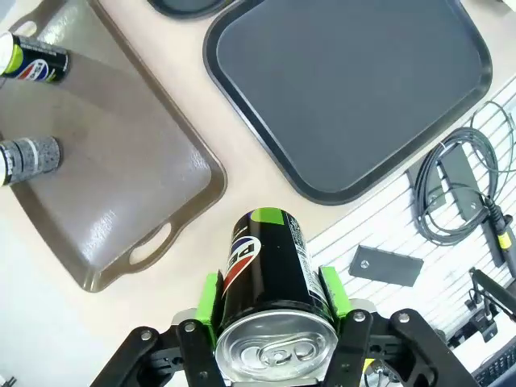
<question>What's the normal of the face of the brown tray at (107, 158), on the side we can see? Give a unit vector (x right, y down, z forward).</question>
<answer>x=-0.03, y=0.23, z=-0.97</answer>
